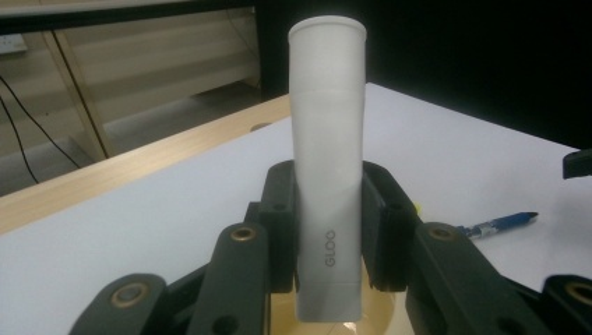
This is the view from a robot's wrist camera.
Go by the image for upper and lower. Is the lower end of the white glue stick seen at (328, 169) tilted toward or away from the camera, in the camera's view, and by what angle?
away by 4°
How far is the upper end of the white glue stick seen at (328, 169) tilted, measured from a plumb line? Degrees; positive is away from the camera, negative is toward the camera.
33
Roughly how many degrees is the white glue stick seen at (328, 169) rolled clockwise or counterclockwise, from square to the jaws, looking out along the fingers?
counterclockwise by 1°
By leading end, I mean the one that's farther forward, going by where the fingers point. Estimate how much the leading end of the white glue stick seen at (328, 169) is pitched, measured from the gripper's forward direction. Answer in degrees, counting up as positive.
75
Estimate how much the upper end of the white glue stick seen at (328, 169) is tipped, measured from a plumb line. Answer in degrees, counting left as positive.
8
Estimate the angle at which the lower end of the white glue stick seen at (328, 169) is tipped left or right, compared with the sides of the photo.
right by 1°
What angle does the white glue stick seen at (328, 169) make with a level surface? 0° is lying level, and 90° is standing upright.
56°
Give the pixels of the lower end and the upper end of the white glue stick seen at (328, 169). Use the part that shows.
(330, 322) and (326, 16)
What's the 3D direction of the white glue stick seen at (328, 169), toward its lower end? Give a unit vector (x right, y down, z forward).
(0.02, 1.00, 0.05)
